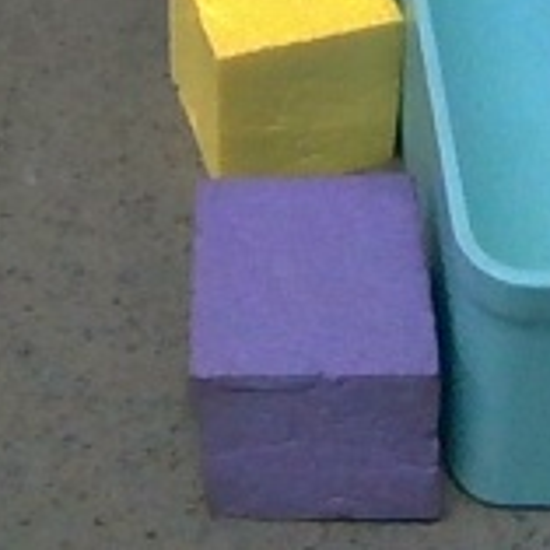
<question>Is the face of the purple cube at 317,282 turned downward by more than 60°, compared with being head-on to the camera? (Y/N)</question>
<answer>N</answer>
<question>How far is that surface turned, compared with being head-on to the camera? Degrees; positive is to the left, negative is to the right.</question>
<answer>0</answer>
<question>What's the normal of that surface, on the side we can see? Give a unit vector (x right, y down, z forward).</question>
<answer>x=-0.02, y=-0.61, z=-0.79</answer>
